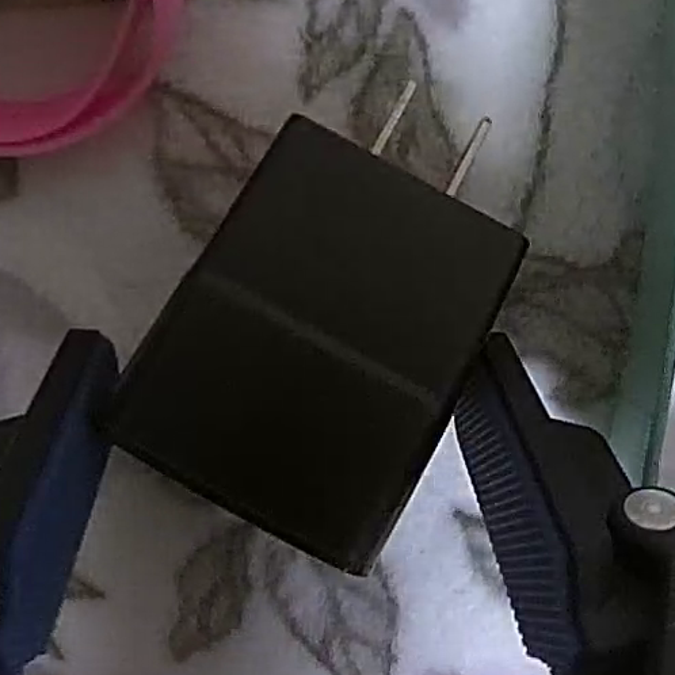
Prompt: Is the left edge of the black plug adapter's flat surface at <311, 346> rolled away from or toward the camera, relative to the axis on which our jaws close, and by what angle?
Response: toward by 1 degree

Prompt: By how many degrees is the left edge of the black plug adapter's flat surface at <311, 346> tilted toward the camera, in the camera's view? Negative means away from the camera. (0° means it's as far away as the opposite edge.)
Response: 3

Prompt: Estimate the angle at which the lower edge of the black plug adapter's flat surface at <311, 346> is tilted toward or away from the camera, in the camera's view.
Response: toward by 5 degrees

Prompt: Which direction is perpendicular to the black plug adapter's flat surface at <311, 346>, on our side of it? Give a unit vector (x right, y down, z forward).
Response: (0.09, -0.09, -0.99)

